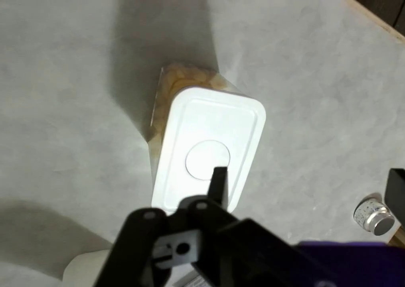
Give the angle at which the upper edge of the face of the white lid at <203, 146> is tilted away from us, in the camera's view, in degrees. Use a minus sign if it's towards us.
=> -28
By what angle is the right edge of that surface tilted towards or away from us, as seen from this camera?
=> 14 degrees away
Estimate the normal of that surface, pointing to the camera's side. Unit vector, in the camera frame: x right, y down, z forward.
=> x=0.21, y=0.44, z=-0.87
